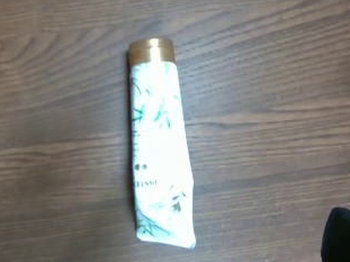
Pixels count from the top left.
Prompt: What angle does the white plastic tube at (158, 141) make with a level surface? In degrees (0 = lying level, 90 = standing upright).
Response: 1 deg

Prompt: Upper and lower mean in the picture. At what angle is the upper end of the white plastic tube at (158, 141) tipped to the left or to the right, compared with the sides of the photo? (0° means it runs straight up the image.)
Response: 4 deg left

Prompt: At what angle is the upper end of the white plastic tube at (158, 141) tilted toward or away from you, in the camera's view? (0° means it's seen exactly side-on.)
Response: 2 deg away

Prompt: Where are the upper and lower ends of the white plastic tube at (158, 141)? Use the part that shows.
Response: (151, 39) and (166, 249)

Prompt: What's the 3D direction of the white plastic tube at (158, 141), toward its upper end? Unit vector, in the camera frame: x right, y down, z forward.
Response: x=-0.07, y=-1.00, z=0.06

